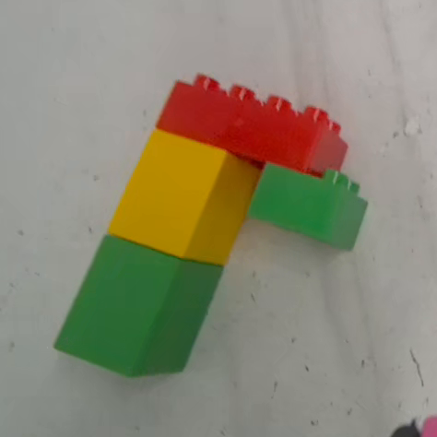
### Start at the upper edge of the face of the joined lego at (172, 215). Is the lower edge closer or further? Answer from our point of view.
Closer.

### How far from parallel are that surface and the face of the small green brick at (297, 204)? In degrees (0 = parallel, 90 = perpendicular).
10°.

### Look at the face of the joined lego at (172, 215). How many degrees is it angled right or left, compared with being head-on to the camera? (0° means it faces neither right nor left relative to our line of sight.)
29° left.

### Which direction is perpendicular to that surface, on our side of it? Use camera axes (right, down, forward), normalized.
x=-0.43, y=-0.15, z=-0.89

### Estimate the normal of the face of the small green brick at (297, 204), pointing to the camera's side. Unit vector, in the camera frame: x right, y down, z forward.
x=-0.44, y=0.02, z=-0.90

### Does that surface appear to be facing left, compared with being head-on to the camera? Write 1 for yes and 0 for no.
1

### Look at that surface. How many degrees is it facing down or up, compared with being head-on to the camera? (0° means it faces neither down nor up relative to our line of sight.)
1° down.

